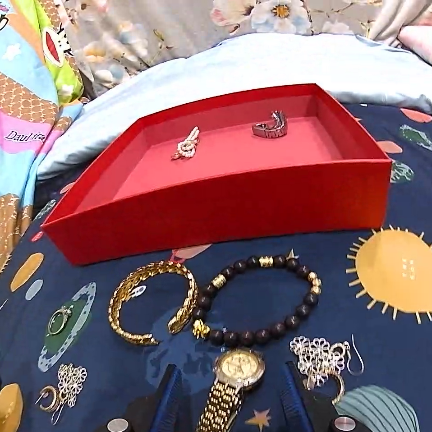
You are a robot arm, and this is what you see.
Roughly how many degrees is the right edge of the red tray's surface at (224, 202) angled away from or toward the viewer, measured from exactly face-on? 6 degrees toward
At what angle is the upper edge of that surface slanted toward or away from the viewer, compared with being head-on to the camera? 37 degrees toward
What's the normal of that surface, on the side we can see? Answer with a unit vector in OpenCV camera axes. [-0.10, 0.63, -0.77]
